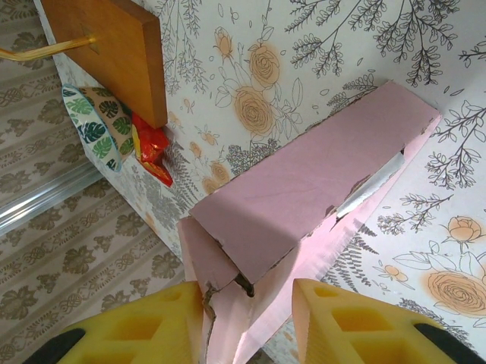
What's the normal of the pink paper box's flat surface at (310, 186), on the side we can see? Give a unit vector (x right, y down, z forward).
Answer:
x=0.11, y=-0.61, z=-0.78
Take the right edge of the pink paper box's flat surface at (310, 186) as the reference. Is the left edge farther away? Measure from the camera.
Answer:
No
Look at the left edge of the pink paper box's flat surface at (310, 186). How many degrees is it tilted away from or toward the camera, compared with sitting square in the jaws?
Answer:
7 degrees toward
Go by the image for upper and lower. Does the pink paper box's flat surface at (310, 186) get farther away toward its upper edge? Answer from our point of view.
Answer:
Yes
